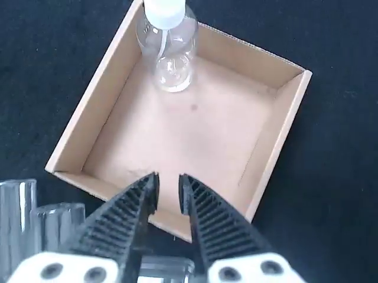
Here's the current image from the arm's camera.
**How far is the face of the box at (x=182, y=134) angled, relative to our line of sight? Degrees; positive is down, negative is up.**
-6

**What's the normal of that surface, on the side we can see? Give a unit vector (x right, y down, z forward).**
x=0.01, y=-0.08, z=-1.00

